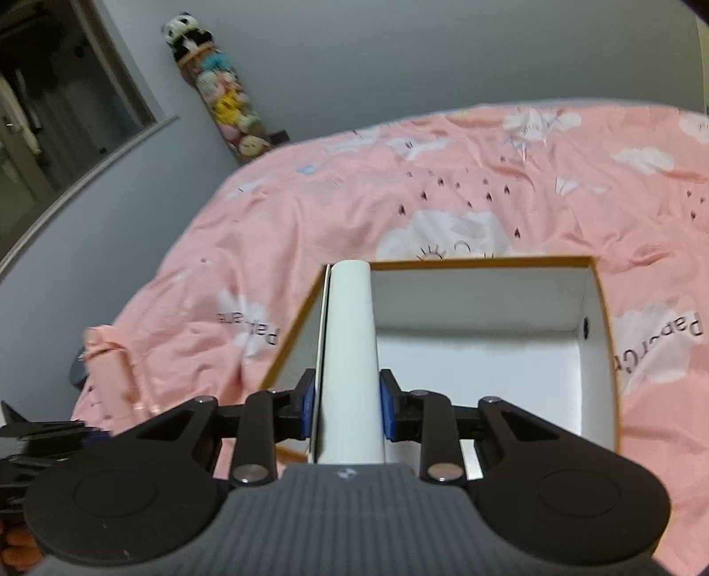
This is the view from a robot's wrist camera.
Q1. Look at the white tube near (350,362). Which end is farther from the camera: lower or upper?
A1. Upper

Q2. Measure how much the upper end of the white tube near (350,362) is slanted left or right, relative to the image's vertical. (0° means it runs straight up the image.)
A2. 0 deg

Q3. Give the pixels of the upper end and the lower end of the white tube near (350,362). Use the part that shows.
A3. (350,260) and (350,464)

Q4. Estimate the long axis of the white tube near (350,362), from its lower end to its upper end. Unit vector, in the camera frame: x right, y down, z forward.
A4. (-0.01, -0.65, 0.76)

